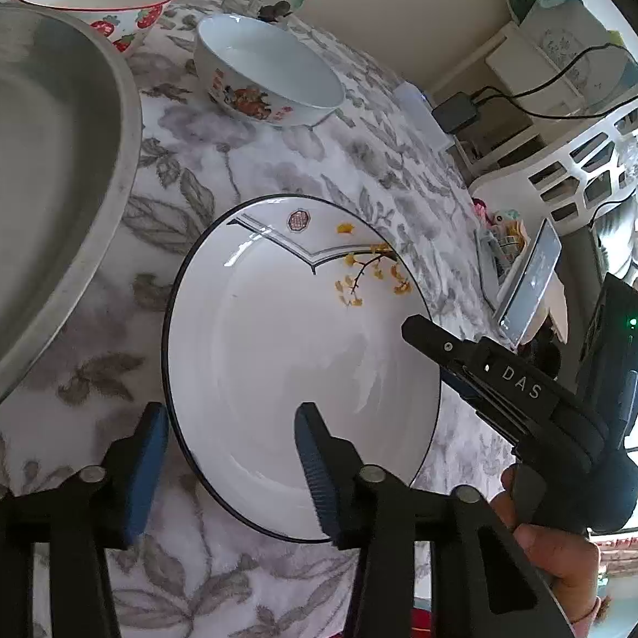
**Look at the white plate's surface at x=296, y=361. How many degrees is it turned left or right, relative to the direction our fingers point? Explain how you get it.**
Normal (right, down, forward): [0.60, -0.23, -0.76]
Fingers: [-0.27, -0.25, 0.93]
Result: 24 deg right

